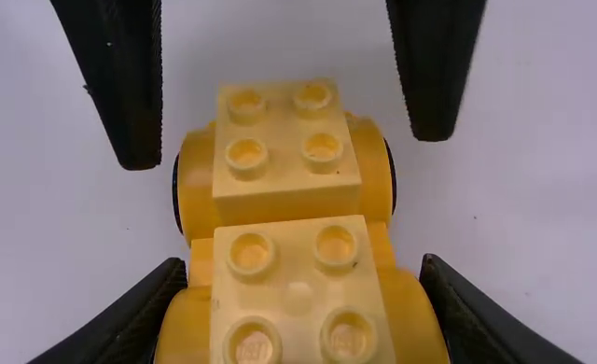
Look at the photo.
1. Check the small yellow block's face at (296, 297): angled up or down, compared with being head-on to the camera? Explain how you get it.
Normal (right, down, forward): [-0.04, -0.52, -0.85]
Result: up
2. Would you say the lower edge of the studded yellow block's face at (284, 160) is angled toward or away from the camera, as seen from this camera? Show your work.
Normal (right, down, forward): [-0.05, -0.48, -0.88]
Result: toward
